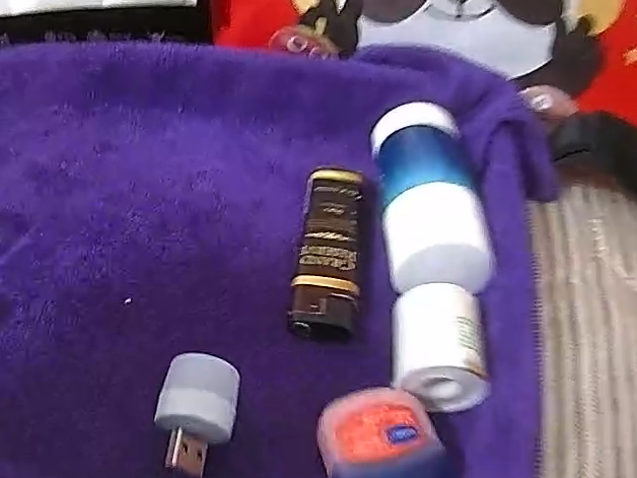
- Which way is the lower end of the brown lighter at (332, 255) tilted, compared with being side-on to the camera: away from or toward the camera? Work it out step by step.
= Ends: lower (320, 340); upper (342, 170)
Axis, upper to lower (right, down, forward): (-0.11, 0.73, -0.67)
Result: Toward the camera.
